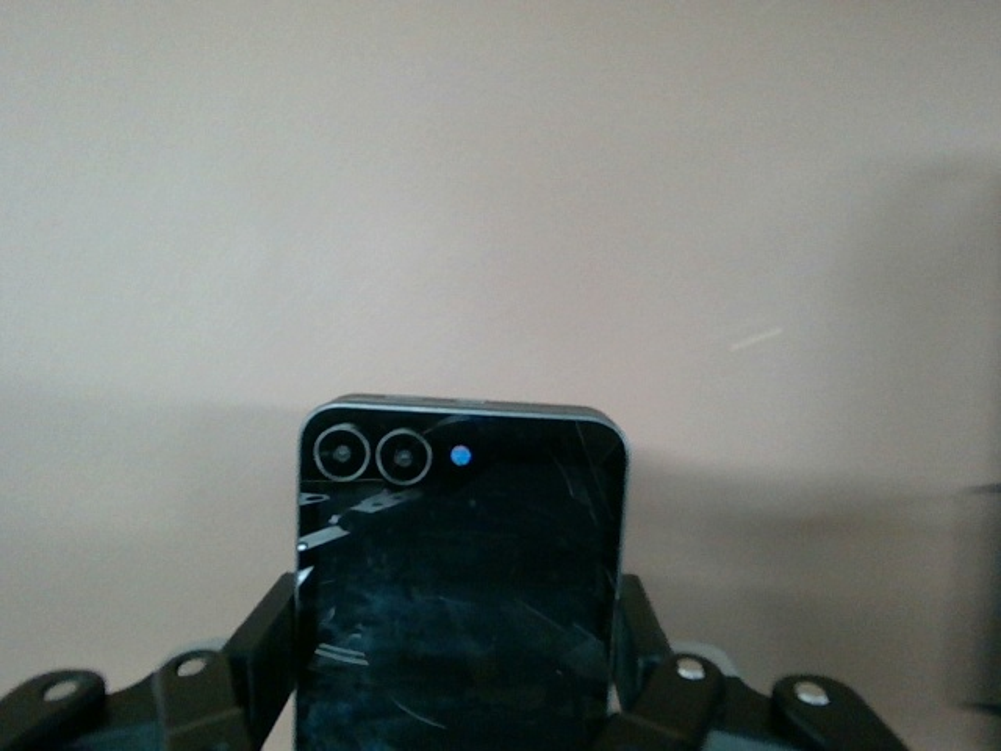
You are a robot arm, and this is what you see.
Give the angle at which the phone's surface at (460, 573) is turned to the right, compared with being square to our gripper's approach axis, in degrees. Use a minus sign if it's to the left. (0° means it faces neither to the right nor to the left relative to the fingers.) 0
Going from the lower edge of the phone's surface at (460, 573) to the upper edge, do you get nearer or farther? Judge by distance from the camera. nearer
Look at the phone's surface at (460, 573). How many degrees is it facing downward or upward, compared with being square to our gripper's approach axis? 1° up
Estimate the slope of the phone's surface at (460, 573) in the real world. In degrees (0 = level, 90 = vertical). 6°
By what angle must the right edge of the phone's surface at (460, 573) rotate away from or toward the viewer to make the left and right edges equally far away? turn it 3° away from the viewer
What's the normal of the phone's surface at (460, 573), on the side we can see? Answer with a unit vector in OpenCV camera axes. [0.00, 0.09, -1.00]
